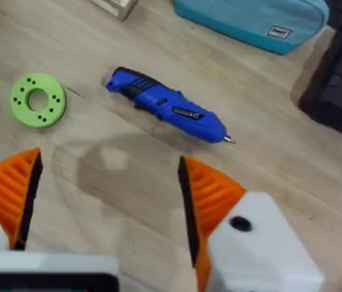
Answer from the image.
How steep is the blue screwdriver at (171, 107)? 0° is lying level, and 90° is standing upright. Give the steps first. Ends: left (112, 73); right (234, 142)
Axis, right to left (right, down, forward): x=-0.85, y=-0.50, z=-0.17
Up: x=0.25, y=0.01, z=-0.97
Result: 3 degrees.
